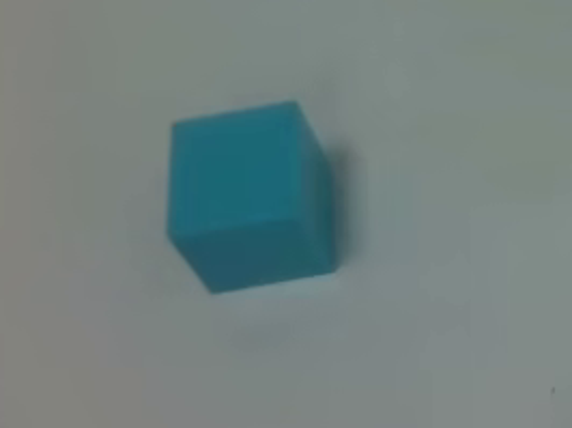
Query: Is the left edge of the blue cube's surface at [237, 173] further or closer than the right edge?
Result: Further
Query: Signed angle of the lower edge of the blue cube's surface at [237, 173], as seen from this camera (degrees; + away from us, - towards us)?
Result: -33
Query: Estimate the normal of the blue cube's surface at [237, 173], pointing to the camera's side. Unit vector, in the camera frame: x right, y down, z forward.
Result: (-0.23, -0.50, -0.84)
